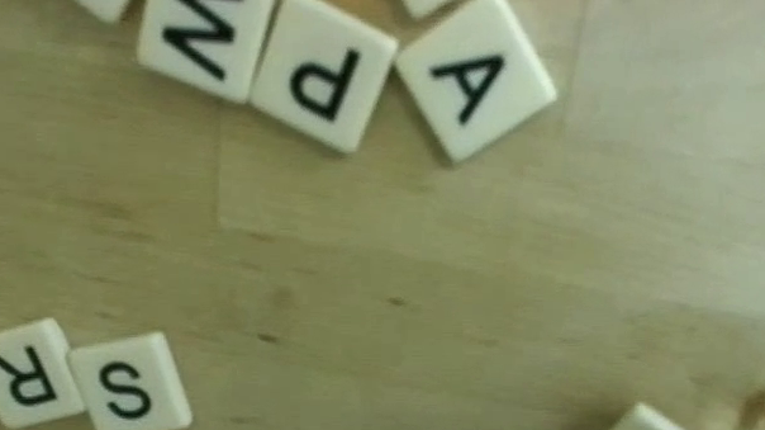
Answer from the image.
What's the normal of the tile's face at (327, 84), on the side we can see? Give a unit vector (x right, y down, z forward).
[-0.18, 0.18, -0.97]
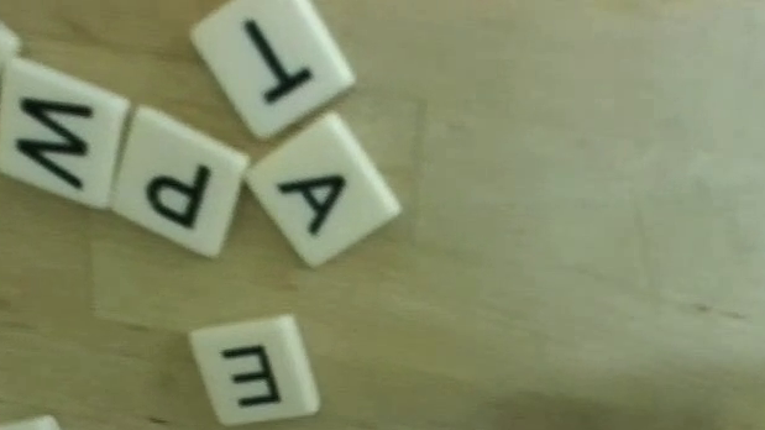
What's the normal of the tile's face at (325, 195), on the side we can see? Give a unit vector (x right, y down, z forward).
[-0.24, 0.20, -0.95]
